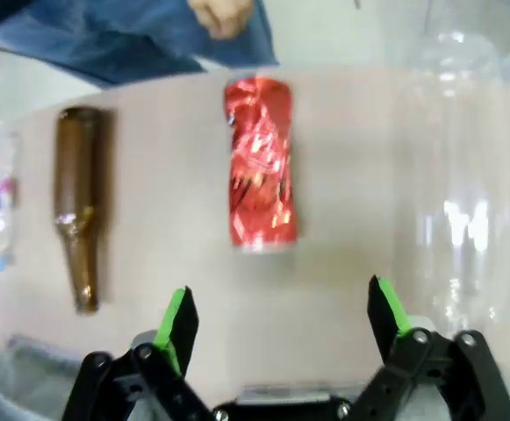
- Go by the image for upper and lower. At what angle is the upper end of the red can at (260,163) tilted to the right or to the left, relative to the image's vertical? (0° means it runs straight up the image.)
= 0 degrees
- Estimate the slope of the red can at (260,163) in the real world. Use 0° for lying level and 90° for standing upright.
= 1 degree
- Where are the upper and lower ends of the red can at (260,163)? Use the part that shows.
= (260,76) and (261,250)
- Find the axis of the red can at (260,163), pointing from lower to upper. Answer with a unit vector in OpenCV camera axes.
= (-0.01, -1.00, -0.01)
